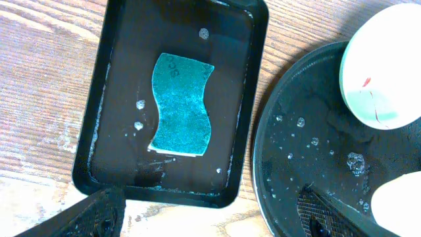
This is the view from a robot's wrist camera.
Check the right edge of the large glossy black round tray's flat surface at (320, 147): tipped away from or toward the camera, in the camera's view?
Away.
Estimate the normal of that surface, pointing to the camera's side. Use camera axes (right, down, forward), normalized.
[0.22, 0.00, -0.97]
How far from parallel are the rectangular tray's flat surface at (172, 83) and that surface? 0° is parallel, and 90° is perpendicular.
1°.
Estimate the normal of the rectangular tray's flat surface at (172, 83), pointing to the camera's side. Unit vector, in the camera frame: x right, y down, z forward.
[0.23, -0.01, -0.97]
